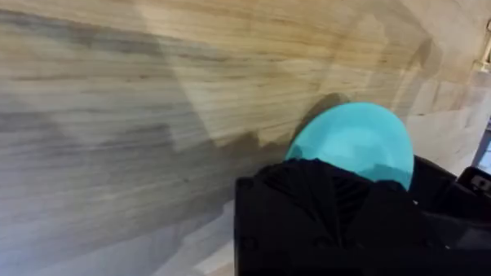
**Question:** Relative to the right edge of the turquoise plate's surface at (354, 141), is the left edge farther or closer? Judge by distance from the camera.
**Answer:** closer

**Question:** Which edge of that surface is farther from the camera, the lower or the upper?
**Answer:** lower

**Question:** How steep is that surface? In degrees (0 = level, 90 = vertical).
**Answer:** 27 degrees

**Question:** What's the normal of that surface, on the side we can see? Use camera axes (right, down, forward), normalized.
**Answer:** [0.32, 0.25, -0.91]

